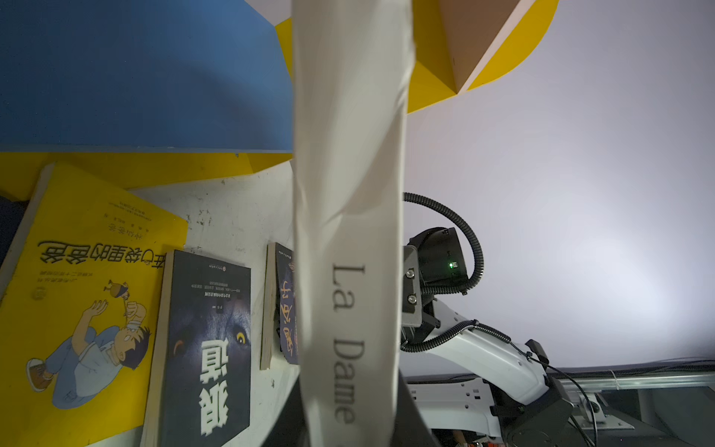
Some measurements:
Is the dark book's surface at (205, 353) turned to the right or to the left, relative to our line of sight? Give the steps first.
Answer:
Normal (right, down, forward): x=0.96, y=-0.22, z=-0.16
Result: right
